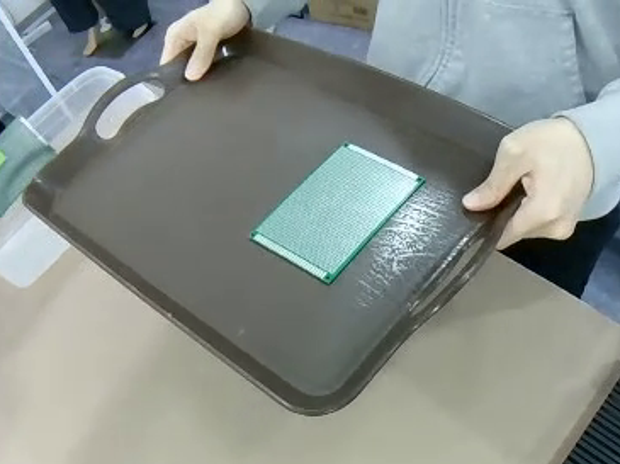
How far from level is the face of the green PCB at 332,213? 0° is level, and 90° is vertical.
2°.
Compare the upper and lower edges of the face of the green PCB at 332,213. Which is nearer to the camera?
Lower.
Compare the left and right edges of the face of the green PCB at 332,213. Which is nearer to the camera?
Right.
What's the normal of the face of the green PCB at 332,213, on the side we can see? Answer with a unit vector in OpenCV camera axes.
x=-0.18, y=-0.60, z=-0.78
